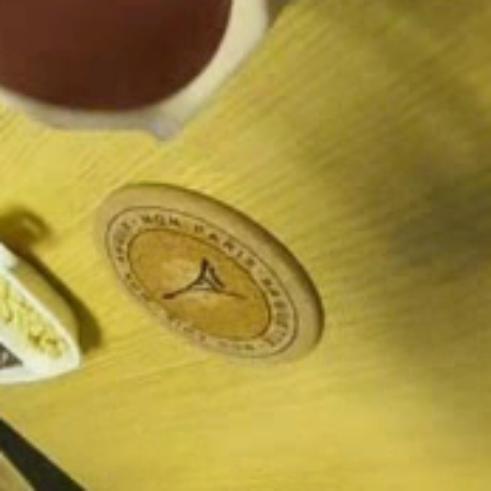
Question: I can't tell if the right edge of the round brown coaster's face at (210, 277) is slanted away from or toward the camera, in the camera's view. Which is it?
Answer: Toward the camera

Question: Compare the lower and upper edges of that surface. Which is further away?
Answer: The lower edge

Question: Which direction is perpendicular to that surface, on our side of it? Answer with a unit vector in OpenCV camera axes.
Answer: x=-0.50, y=0.60, z=-0.63

